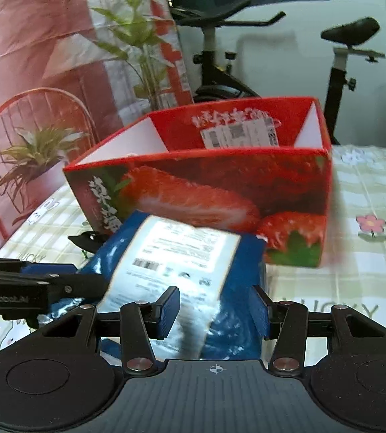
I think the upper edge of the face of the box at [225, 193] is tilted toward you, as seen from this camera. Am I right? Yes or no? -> yes
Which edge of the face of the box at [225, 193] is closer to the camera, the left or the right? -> right
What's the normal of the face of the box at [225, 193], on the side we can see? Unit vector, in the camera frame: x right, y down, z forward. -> x=-0.38, y=0.61, z=-0.69
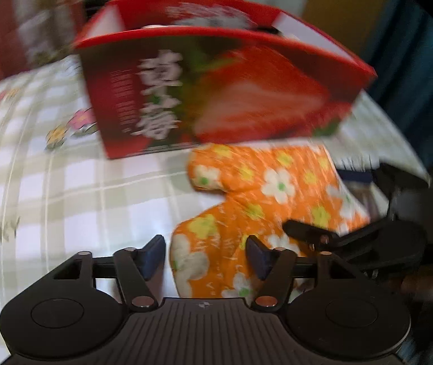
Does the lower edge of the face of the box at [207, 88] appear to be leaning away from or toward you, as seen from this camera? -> away
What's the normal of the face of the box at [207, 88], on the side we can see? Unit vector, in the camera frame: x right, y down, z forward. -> x=0.27, y=0.83, z=-0.48
